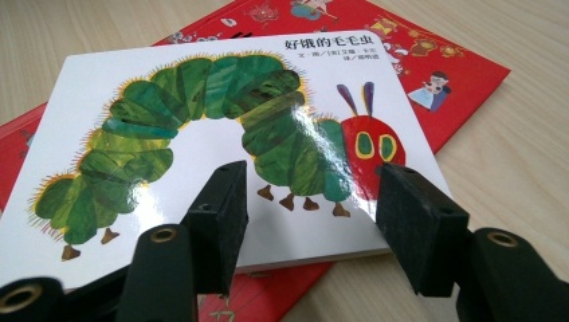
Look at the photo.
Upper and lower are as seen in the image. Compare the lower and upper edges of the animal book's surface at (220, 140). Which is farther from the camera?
the upper edge
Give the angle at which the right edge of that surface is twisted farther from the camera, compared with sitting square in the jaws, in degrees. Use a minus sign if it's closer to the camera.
-1
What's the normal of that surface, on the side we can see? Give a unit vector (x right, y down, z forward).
[-0.01, -0.51, -0.86]
